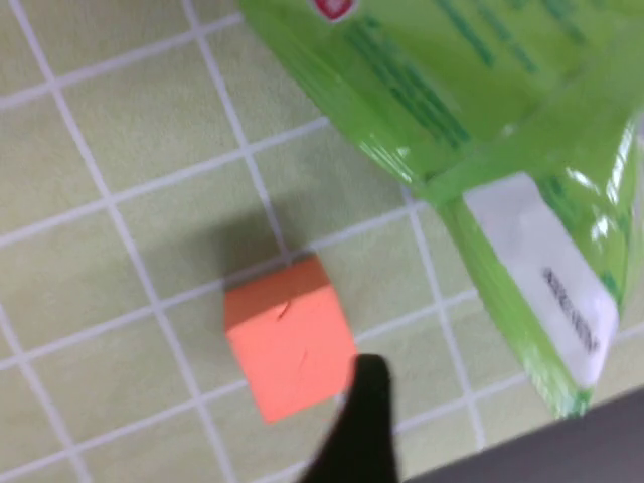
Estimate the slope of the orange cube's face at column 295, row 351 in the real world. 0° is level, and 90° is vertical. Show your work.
Normal (right, down, forward): [0.16, 0.30, -0.94]
Up: [0.15, 0.26, -0.95]
Result: 2°
